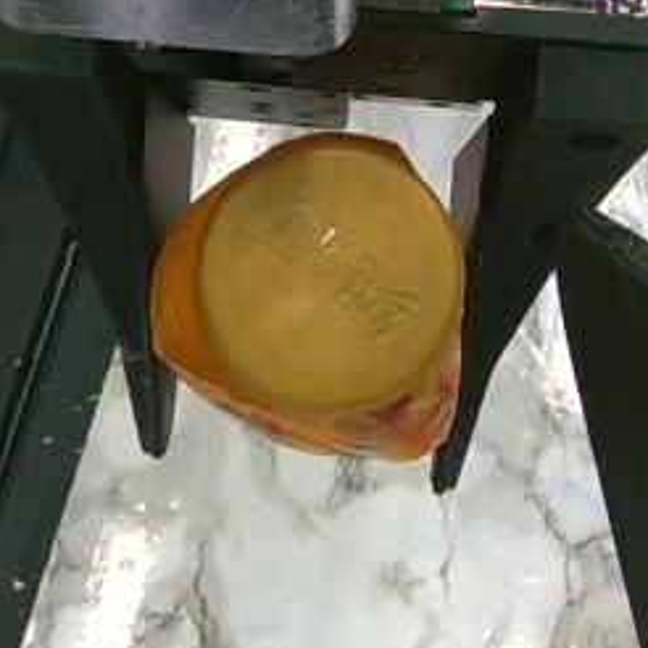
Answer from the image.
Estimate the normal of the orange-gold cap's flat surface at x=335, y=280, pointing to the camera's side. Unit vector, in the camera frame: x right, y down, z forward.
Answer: [0.00, -0.08, -1.00]
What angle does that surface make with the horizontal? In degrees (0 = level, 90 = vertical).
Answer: 5 degrees.
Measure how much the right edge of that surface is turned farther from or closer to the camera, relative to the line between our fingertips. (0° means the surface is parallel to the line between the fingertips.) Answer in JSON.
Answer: {"direction": "closer", "degrees": 1}
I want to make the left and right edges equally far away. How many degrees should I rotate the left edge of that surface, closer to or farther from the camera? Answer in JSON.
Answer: {"turn": "none", "degrees": 0}
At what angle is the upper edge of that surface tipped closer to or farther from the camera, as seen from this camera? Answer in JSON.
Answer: {"direction": "farther", "degrees": 7}
